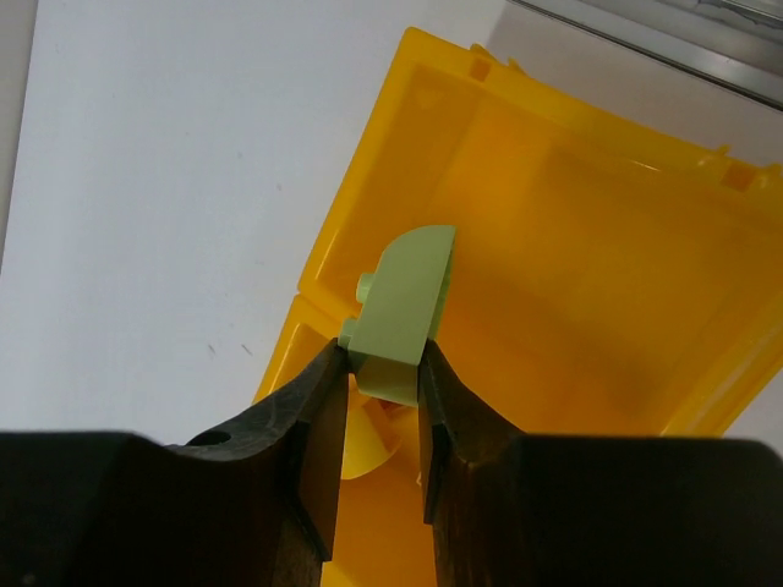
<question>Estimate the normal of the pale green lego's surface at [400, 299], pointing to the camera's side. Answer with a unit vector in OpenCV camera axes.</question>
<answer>x=-0.11, y=-0.49, z=-0.86</answer>
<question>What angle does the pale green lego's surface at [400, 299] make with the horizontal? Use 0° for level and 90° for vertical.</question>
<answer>43°</answer>
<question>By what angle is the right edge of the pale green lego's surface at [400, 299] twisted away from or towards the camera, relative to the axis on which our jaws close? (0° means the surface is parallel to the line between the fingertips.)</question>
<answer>Towards by 5°</answer>
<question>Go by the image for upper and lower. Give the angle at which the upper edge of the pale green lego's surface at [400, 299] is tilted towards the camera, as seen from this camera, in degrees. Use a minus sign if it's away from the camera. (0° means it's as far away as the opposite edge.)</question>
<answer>-29</answer>
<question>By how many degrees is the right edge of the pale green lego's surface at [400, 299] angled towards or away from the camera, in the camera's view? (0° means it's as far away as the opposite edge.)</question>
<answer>Towards by 6°</answer>
